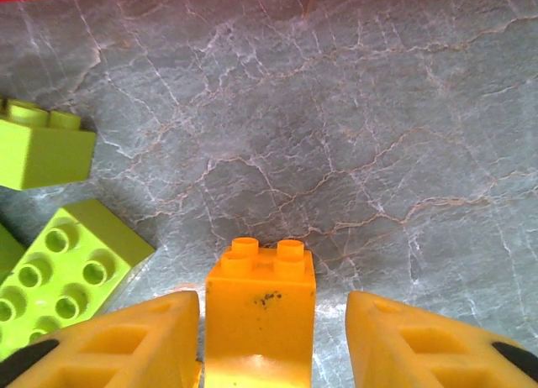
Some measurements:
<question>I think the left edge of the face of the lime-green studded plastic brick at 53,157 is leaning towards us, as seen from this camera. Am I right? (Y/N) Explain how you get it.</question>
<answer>Normal (right, down, forward): [0.96, 0.26, -0.04]
Result: Y</answer>
